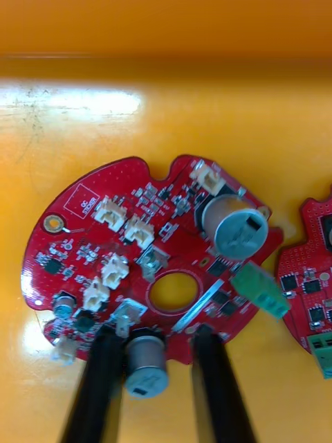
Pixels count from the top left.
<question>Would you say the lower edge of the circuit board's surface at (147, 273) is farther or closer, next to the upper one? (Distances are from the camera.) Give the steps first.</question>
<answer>Normal (right, down, forward): [0.11, 0.42, -0.90]
Result: farther</answer>
